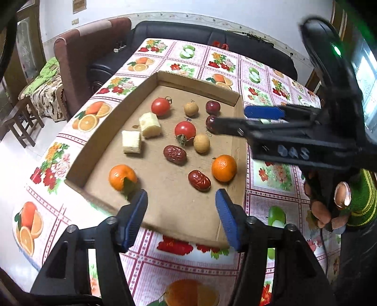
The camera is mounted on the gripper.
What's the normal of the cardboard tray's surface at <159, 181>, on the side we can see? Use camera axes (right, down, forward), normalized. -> x=0.17, y=-0.57, z=-0.81
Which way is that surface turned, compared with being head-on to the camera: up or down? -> Up.
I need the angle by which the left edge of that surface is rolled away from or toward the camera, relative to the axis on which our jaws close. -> Toward by 7°.
